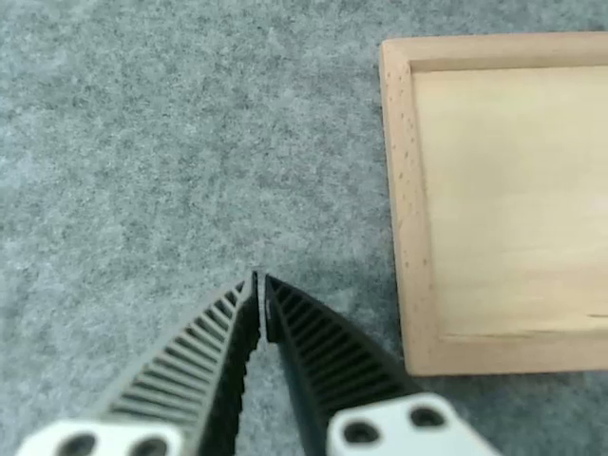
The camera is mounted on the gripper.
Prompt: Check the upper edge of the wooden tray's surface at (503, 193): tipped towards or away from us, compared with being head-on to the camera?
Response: away

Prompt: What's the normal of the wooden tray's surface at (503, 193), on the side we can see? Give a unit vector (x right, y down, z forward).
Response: [-0.01, -0.25, -0.97]

